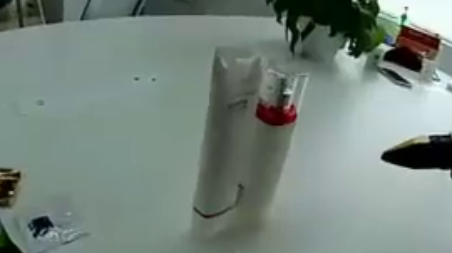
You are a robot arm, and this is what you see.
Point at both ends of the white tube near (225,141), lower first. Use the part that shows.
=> (209,235) and (241,48)
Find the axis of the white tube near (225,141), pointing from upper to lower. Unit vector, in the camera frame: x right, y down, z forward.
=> (-0.15, 0.89, 0.43)
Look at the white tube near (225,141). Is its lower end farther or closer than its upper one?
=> Farther.
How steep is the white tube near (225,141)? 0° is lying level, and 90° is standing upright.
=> 88 degrees.
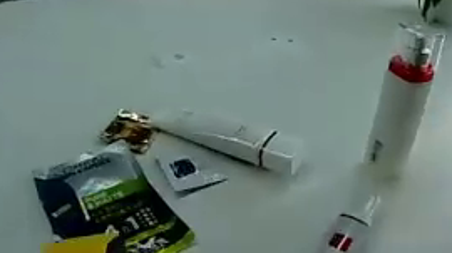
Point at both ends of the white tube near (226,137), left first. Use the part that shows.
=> (153,113) and (301,157)
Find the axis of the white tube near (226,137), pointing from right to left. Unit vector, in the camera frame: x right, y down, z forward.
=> (-0.83, -0.22, 0.52)
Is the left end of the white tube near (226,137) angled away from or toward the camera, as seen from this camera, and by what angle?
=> 32 degrees away.
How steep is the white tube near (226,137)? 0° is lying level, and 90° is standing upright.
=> 7 degrees.
